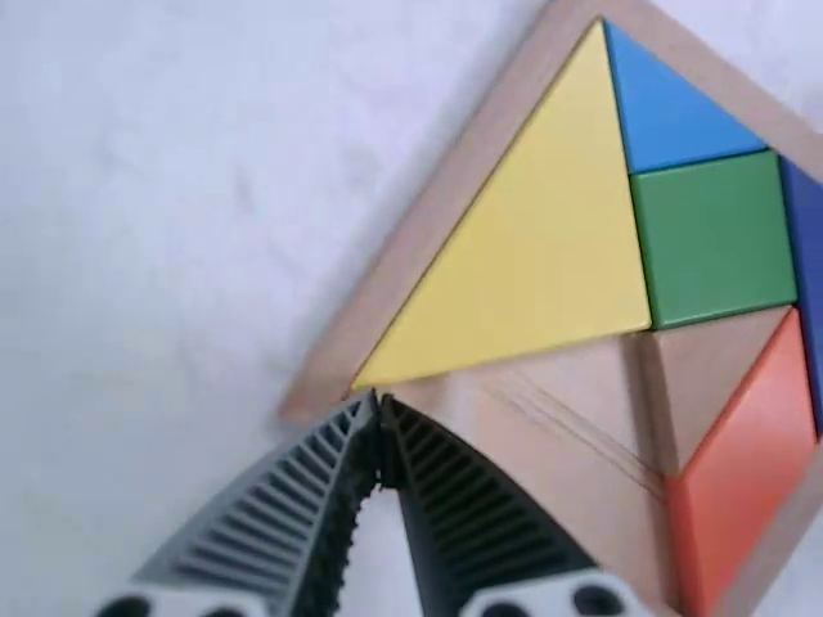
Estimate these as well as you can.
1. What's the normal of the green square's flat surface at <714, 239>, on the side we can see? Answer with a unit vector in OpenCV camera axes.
[0.07, -0.01, -1.00]
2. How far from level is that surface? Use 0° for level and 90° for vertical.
3°
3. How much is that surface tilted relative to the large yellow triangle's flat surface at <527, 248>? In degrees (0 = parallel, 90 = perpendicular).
1°
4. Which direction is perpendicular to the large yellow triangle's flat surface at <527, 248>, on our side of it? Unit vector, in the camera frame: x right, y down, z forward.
[0.06, -0.02, -1.00]
